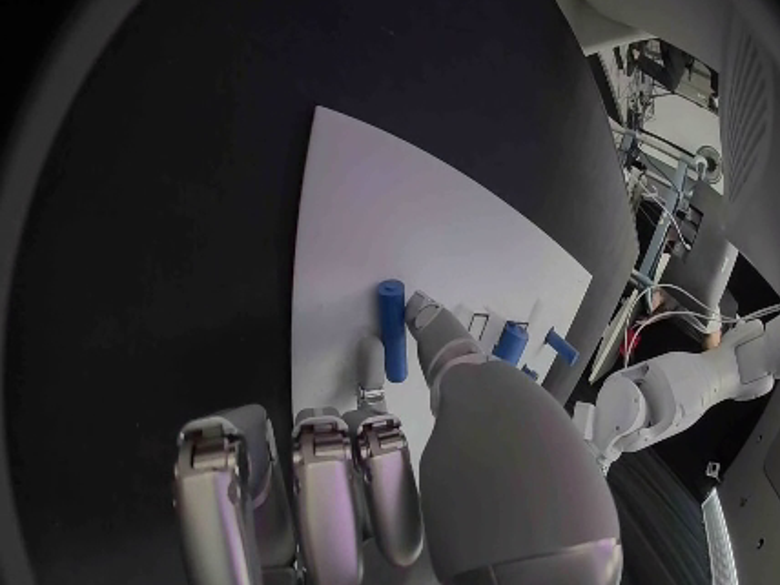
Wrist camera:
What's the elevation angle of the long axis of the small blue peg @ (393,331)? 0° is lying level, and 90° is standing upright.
1 deg
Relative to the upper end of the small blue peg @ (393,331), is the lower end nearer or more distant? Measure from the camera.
more distant
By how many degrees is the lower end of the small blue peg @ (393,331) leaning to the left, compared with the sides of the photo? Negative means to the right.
-6
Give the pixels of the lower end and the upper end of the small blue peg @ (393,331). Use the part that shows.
(398,382) and (388,280)
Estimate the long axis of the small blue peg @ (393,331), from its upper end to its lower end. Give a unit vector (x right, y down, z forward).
x=0.10, y=0.89, z=0.44
